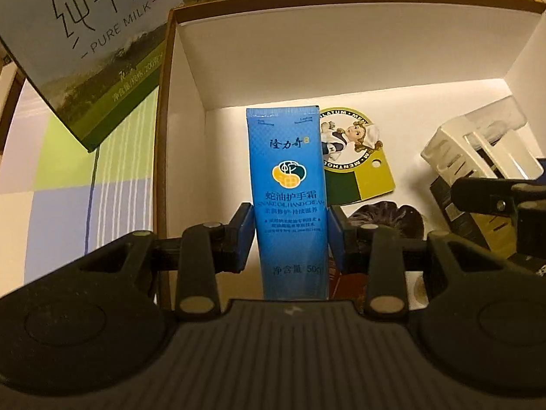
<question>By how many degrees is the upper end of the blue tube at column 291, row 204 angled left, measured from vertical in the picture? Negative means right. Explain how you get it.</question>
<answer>Ends: upper column 288, row 106; lower column 295, row 301
Result: 2</answer>
